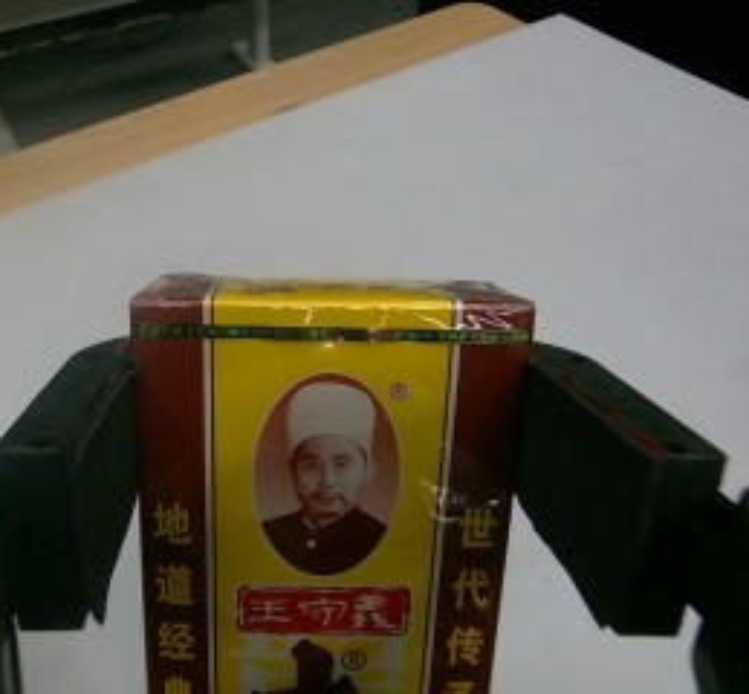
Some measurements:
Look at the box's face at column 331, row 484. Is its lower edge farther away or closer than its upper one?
Farther away.
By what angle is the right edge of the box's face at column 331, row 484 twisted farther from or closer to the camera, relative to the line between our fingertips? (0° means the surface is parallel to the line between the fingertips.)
Closer by 1°.
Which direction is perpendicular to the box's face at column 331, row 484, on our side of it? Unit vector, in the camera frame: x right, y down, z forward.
(0.15, 0.19, -0.97)
